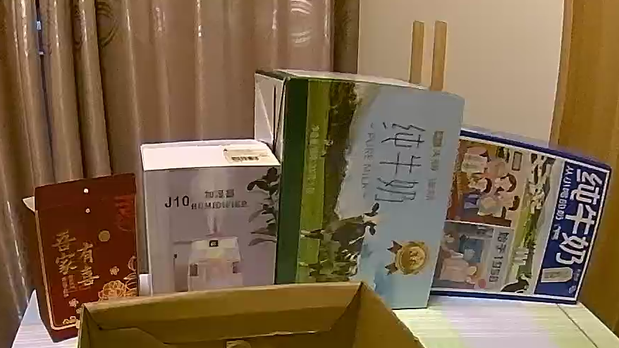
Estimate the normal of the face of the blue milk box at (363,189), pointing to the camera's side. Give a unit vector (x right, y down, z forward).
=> (0.32, 0.27, -0.91)
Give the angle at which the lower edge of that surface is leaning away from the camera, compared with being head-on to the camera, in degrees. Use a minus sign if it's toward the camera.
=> 19
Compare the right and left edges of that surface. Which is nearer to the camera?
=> The left edge
